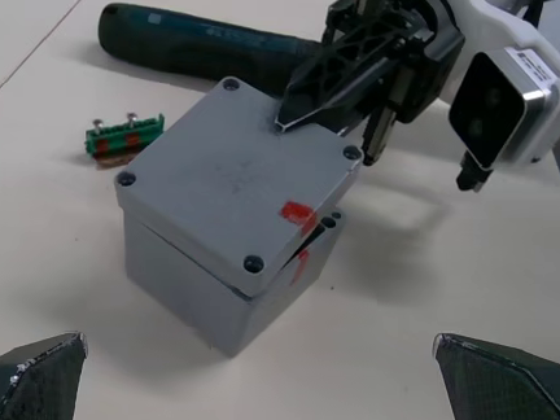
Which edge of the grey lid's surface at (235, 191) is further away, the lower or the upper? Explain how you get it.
Normal (right, down, forward): x=0.14, y=-0.63, z=-0.77
Result: The upper edge.
